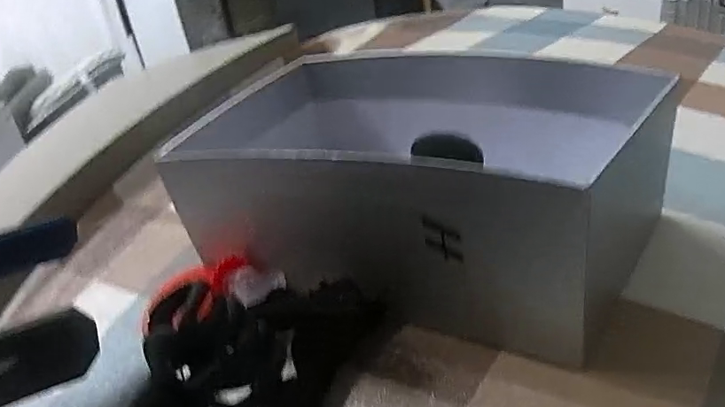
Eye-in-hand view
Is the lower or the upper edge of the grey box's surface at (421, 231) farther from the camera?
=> lower
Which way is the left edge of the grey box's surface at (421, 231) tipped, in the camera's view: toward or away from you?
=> away
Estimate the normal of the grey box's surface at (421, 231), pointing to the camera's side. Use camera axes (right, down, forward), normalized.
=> x=-0.59, y=0.50, z=-0.63
